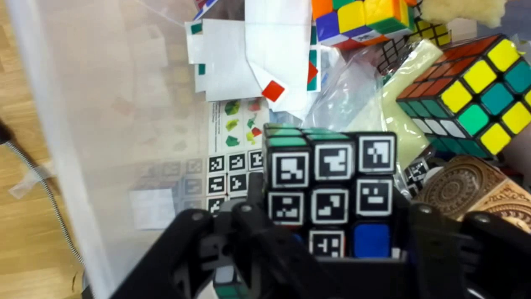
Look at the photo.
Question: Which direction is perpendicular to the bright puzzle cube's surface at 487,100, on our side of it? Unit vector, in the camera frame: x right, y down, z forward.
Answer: (0.02, 0.12, -0.99)

